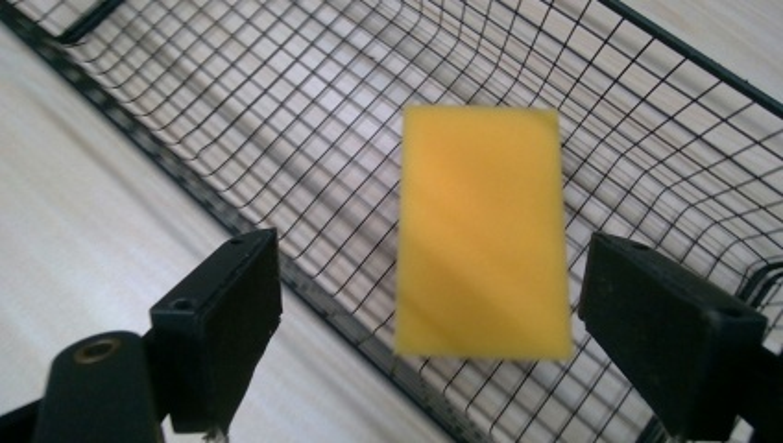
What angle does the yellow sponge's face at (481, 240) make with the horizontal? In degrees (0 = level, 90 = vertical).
1°
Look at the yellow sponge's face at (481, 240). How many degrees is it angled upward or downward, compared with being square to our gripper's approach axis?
upward by 31°
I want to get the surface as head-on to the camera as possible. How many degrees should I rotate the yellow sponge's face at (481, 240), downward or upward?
turn it downward by 11°
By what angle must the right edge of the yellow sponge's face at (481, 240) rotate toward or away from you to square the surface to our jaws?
turn it away from me by 3°
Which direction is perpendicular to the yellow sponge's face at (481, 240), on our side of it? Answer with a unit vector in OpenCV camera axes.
(-0.04, -0.23, -0.97)
